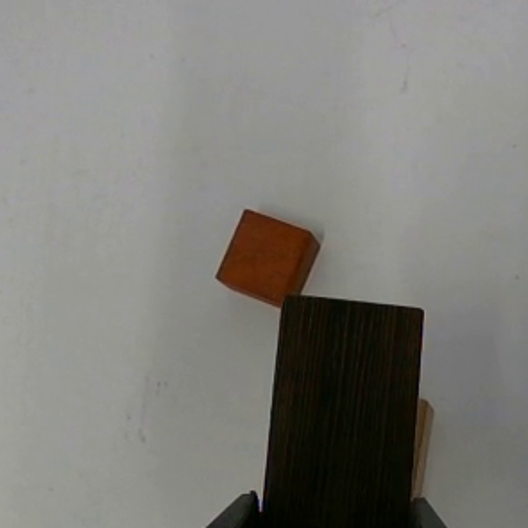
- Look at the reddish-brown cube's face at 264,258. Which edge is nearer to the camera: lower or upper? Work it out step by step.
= Normal (right, down, forward): [-0.28, -0.32, -0.90]
Result: The lower edge
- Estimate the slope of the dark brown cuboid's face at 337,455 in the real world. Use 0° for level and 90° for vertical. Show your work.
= Normal (right, down, forward): [-0.11, -0.34, -0.93]
Up: [-0.31, -0.30, -0.90]
Result: 12°
